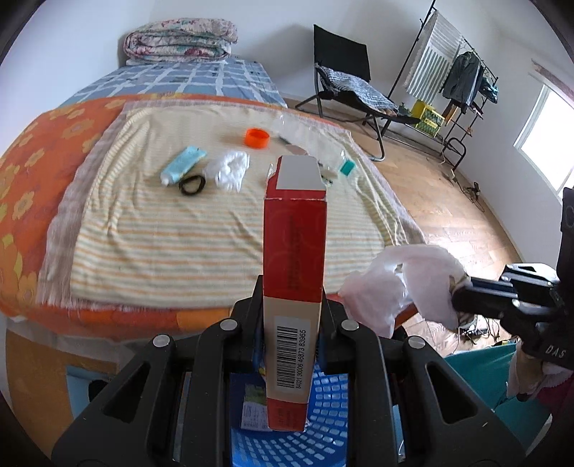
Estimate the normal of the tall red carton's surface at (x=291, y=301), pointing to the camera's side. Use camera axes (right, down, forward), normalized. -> x=-0.16, y=0.17, z=-0.97
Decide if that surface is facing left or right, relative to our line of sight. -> left
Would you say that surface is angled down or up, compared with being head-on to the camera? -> down
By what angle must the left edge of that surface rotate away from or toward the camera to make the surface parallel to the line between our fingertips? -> turn it 10 degrees toward the camera
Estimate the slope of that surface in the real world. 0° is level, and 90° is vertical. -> 55 degrees
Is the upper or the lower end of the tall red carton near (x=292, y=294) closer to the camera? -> upper
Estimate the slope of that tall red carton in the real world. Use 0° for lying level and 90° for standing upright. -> 45 degrees
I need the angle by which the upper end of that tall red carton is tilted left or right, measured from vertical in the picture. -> 2 degrees right
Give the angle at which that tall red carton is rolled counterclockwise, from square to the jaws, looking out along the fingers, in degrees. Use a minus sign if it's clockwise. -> -1
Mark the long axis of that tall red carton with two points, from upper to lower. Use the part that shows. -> (x=296, y=155) and (x=286, y=430)
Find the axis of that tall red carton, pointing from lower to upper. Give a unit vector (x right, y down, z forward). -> x=0.03, y=-0.99, z=-0.16
